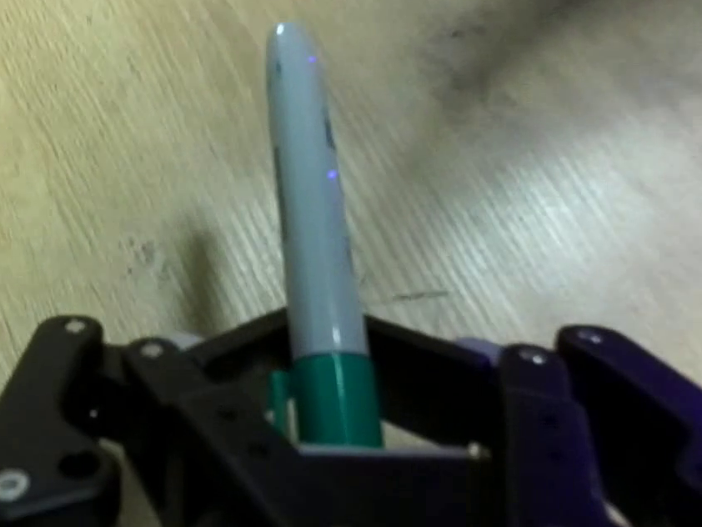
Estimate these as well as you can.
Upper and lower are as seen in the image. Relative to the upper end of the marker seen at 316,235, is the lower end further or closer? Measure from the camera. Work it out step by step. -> Ends: lower 342,448; upper 291,21
Axis, upper to lower (right, down, forward): (0.12, 0.87, -0.47)
Result: Closer
